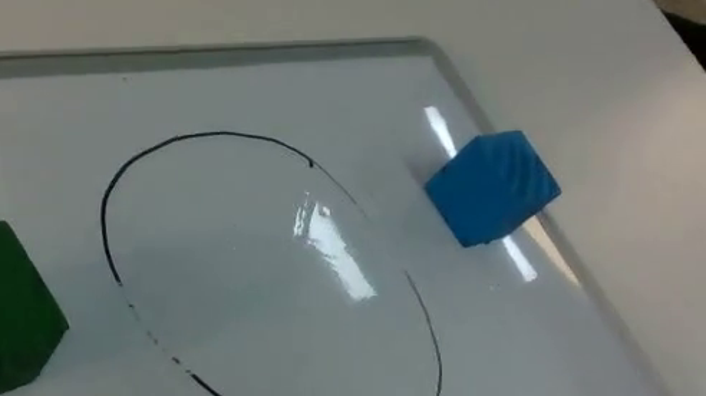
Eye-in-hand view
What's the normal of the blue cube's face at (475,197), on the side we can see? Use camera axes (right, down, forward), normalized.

x=-0.63, y=0.19, z=-0.75

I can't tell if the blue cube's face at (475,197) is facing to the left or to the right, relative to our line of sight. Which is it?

Left

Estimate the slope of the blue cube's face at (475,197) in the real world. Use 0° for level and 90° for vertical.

90°

